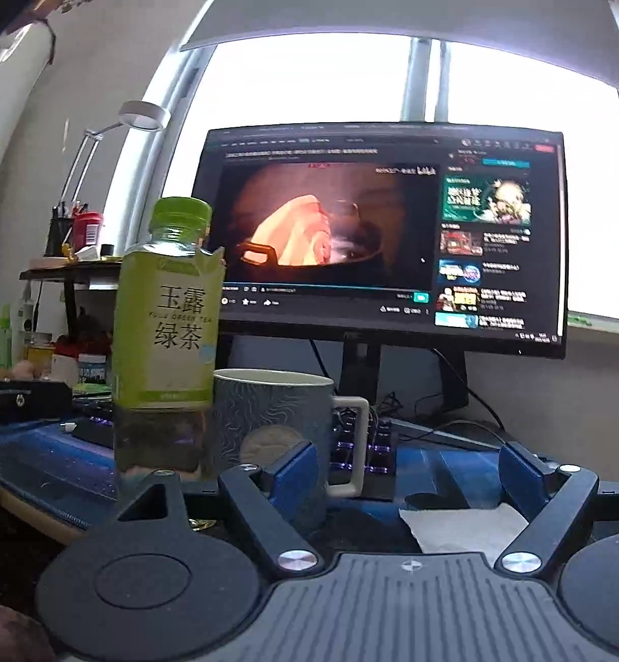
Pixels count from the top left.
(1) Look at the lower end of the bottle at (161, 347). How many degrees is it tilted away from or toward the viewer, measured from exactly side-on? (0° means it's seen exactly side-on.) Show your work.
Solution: Ends: lower (163, 499); upper (185, 197)
Axis, upper to lower (right, down, forward): x=-0.07, y=0.99, z=-0.10
Result: 2 degrees toward the viewer
